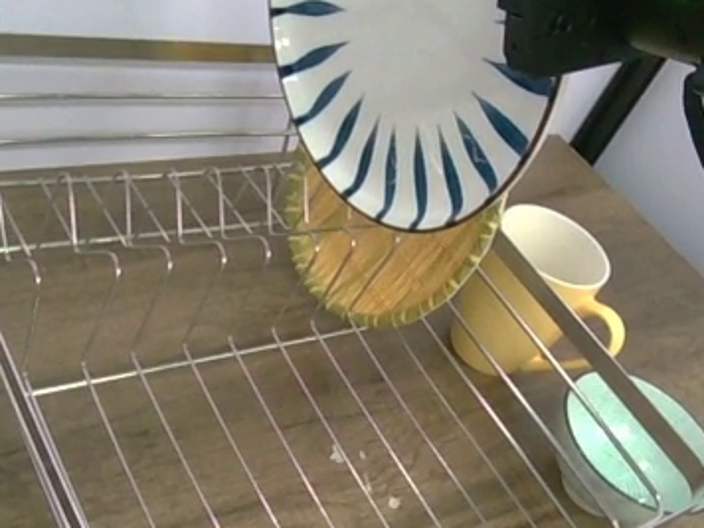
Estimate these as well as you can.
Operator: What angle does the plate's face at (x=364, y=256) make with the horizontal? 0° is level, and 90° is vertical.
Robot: 73°
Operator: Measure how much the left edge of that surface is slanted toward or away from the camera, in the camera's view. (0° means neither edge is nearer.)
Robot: 40° away from the camera
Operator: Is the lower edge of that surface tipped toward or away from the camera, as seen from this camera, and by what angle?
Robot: 7° toward the camera
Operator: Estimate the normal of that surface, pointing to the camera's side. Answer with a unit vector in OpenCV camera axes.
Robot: (-0.65, -0.09, -0.76)
